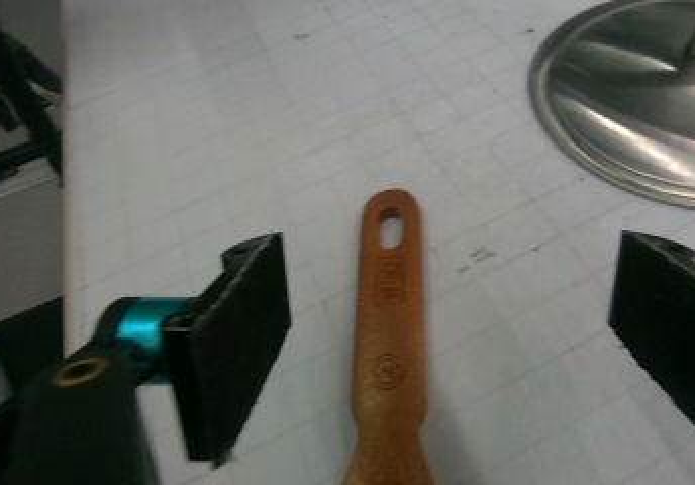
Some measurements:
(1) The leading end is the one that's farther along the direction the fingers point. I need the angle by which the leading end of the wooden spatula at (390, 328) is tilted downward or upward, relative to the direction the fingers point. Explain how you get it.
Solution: Ends: upper (387, 188); lower (393, 484)
Axis, lower to upper (right, down, forward): (0.04, -0.83, 0.55)
Fingers: (0.12, -0.31, 0.94)
Result: 38° upward
